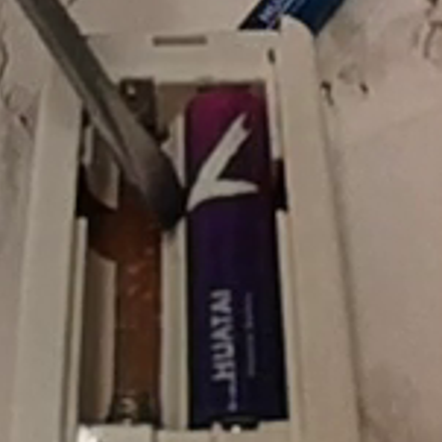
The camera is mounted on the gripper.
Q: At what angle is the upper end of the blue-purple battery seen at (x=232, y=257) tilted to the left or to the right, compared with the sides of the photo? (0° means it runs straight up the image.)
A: to the left by 2°
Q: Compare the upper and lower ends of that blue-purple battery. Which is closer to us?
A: the lower end
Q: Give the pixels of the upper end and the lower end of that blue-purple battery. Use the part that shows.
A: (x=224, y=87) and (x=239, y=427)
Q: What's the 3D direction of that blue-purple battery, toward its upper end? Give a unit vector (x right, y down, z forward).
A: [-0.03, -0.85, 0.53]
